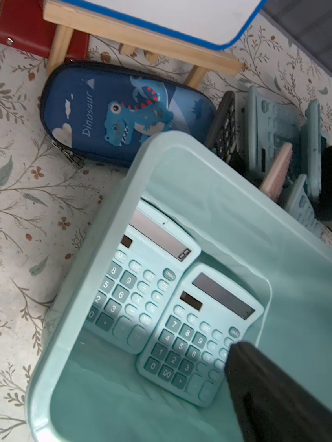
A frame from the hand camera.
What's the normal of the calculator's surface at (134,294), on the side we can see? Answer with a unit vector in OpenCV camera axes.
(0.47, 0.07, -0.88)

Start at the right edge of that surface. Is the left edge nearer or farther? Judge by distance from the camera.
Nearer

